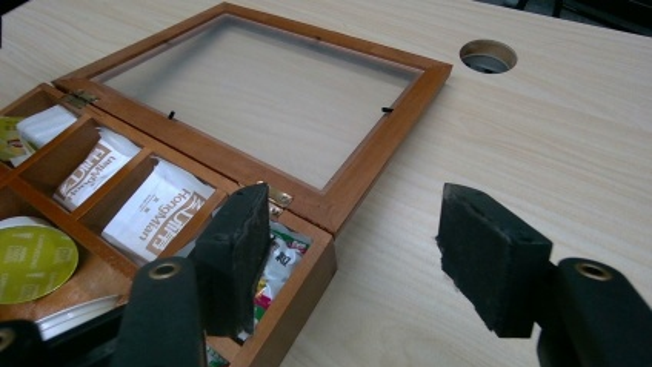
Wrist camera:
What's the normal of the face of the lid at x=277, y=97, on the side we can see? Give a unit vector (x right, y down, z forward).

x=-0.08, y=-0.54, z=-0.84

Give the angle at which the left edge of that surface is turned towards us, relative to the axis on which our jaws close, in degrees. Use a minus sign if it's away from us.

-5

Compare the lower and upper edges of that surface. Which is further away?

The upper edge.

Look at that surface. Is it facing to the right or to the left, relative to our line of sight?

To the left.

